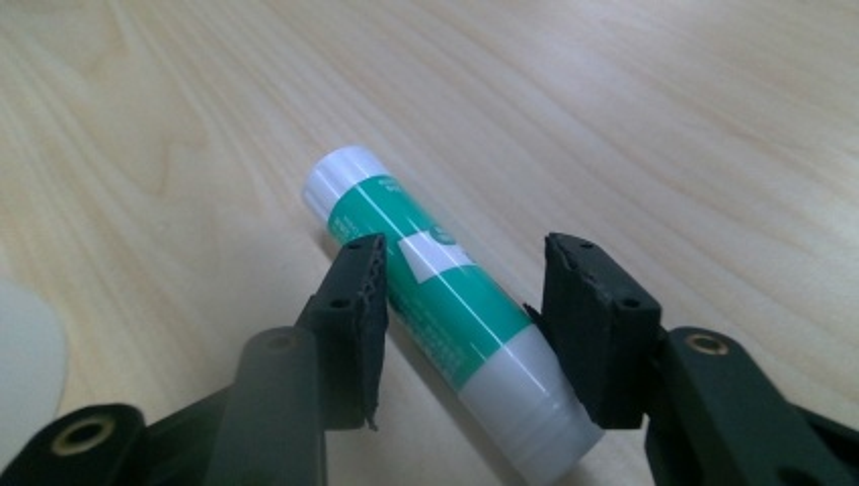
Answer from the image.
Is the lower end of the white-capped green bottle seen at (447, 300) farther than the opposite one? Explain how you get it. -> Ends: lower (572, 466); upper (334, 149)
Axis, upper to lower (right, down, forward): [0.57, 0.74, -0.35]
Result: nope
